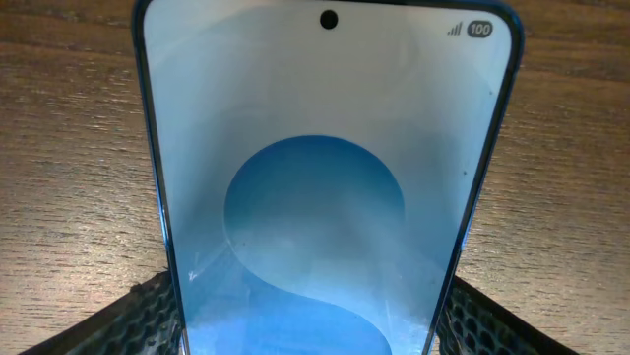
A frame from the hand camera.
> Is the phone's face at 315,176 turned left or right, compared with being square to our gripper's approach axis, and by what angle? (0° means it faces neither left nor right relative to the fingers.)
left by 1 degree
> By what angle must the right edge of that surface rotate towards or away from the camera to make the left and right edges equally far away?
turn it away from the camera by 1 degree
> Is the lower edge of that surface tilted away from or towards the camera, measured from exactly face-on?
away
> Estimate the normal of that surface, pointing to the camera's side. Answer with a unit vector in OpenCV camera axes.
x=-0.02, y=0.39, z=-0.92
